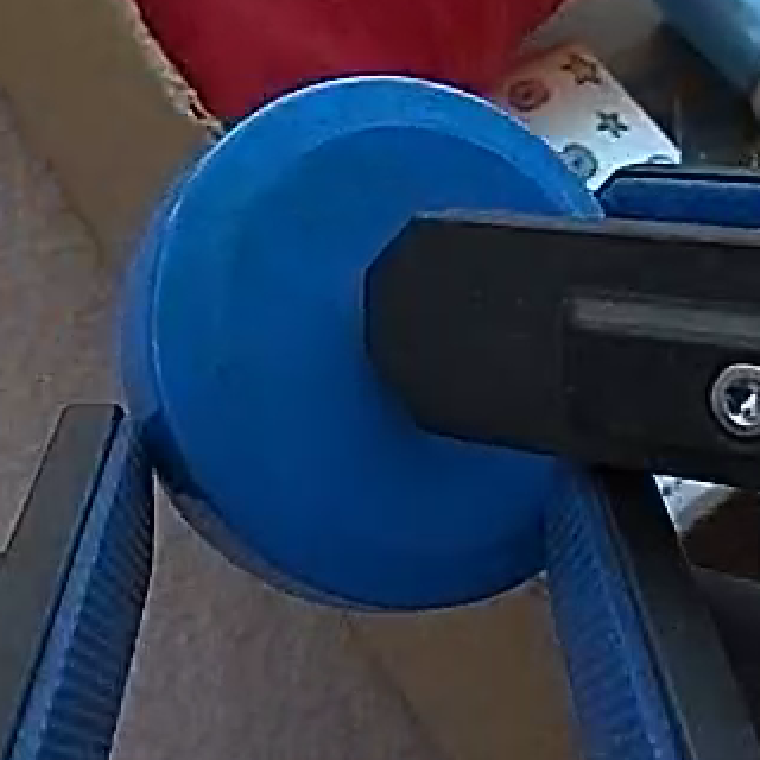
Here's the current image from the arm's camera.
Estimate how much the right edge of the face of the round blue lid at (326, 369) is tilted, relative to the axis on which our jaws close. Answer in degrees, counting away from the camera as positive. 7
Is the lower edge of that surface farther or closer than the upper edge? Closer.
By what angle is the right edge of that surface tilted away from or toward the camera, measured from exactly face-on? Away from the camera by 7°.
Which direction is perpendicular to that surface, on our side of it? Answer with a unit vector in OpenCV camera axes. x=0.16, y=-0.21, z=-0.96
